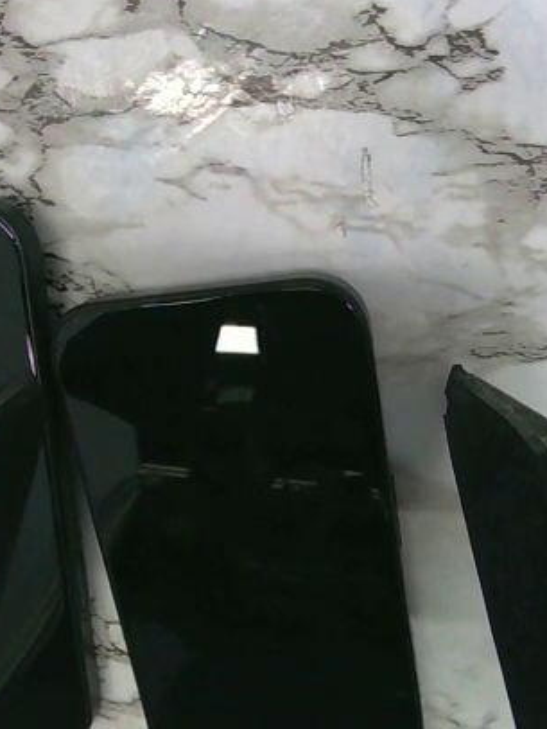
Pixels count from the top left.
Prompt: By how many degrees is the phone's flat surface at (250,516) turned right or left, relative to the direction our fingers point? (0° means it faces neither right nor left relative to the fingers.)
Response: 12° left

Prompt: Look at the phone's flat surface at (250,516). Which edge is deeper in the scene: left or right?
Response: left

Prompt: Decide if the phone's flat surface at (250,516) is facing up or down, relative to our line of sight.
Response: down

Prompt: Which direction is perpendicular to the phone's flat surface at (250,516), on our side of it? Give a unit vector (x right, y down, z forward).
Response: x=-0.17, y=0.36, z=-0.92

